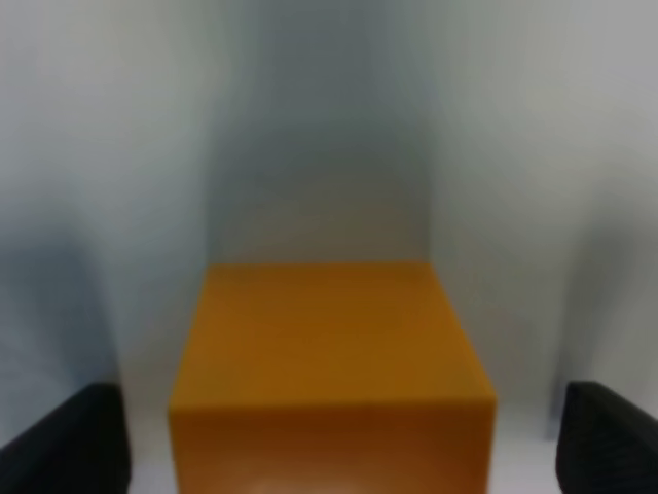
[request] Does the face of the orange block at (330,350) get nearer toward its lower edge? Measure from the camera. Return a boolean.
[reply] true
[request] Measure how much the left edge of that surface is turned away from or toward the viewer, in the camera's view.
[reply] 3° toward
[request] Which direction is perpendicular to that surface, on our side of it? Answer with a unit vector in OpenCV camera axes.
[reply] (0.02, -0.91, -0.42)
